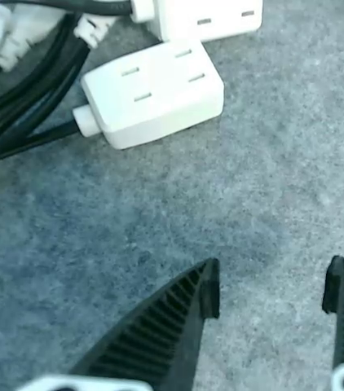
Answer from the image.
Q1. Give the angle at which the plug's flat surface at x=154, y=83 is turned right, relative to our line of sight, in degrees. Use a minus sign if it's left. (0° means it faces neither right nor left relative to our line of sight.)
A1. -3

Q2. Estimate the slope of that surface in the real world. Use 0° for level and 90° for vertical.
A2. 3 degrees.

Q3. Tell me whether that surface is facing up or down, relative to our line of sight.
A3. Up.

